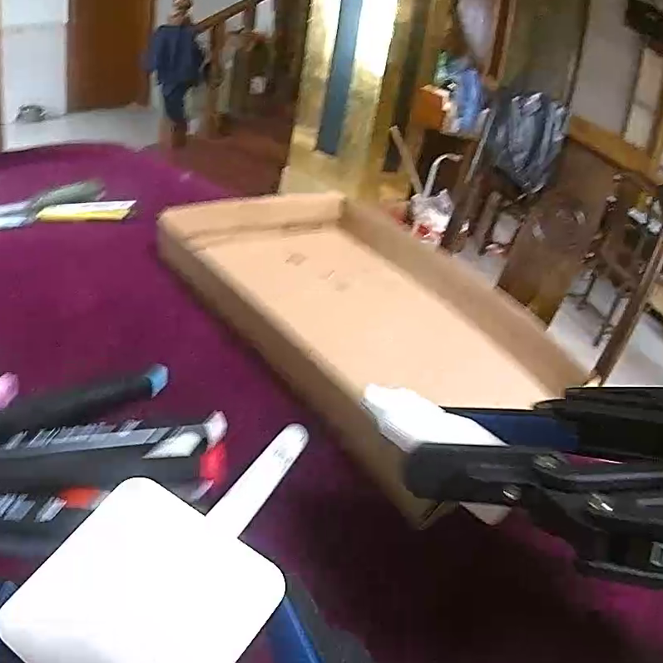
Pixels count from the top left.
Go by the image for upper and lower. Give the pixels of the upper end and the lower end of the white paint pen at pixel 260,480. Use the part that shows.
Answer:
302,426 and 217,533
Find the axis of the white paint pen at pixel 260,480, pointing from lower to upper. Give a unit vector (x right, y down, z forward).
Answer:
[0.23, -0.22, 0.95]
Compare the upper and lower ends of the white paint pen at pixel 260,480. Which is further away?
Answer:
Upper
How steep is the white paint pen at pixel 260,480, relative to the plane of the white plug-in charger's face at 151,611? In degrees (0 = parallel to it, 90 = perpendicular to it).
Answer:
21°
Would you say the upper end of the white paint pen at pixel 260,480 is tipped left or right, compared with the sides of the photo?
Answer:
Right
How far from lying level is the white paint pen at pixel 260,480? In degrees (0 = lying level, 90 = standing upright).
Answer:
13°
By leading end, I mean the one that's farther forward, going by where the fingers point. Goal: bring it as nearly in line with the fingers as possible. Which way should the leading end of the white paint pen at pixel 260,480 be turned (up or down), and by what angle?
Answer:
Turn it down by 15°
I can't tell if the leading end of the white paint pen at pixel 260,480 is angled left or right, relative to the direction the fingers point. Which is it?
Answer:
Right
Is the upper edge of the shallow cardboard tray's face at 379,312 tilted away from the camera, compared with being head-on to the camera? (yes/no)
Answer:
Yes
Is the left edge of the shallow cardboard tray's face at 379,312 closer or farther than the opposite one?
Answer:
Closer
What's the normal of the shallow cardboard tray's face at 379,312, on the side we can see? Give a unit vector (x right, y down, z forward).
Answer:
[0.24, -0.81, -0.53]
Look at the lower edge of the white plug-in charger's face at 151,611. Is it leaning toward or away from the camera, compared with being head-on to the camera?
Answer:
Toward
